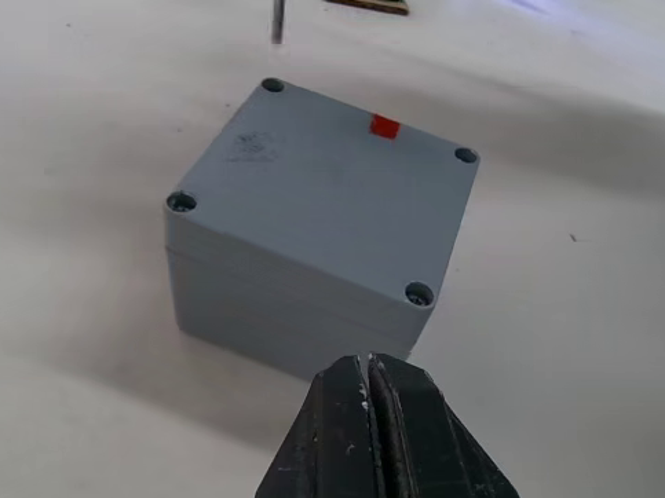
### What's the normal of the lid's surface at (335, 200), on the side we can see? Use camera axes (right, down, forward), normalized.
x=0.19, y=-0.67, z=-0.72

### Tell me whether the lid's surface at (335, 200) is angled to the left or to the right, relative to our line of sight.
To the right

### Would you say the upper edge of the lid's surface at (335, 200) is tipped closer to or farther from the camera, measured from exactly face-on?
Farther from the camera

